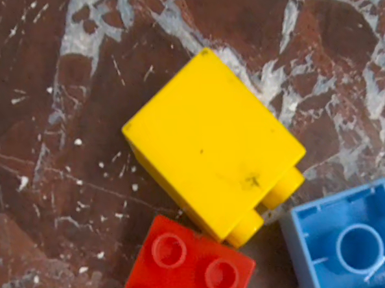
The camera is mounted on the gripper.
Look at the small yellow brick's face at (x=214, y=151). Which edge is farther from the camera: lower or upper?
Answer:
Upper
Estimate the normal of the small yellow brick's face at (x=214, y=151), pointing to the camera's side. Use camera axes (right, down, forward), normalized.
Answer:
x=-0.02, y=-0.27, z=-0.96
